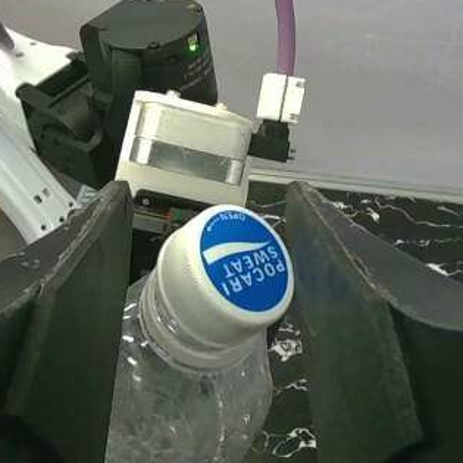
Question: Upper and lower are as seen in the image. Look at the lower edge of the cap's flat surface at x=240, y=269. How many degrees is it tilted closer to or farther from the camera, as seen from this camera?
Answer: 15 degrees closer to the camera

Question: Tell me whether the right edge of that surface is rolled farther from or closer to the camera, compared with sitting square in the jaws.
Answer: Farther from the camera

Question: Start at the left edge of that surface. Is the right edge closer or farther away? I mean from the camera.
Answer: Farther away

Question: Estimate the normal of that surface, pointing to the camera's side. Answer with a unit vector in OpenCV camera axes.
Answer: (0.32, -0.29, -0.90)

